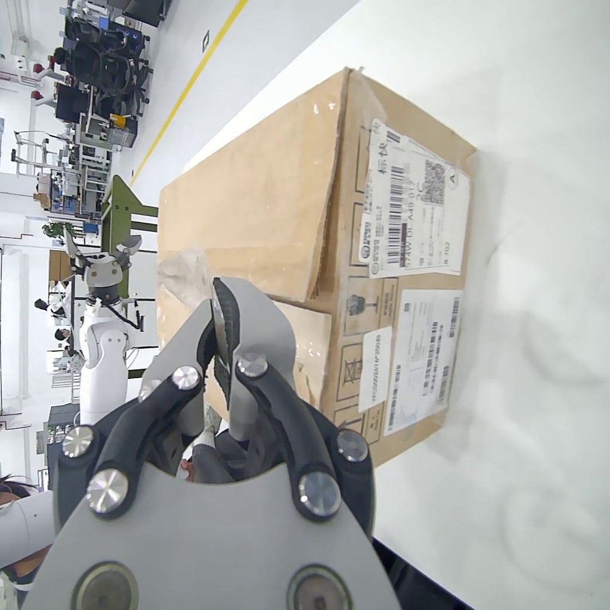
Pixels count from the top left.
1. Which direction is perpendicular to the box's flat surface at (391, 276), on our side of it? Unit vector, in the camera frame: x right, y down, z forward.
[0.69, 0.16, -0.71]
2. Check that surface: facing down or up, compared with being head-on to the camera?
down
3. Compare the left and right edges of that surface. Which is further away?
the right edge
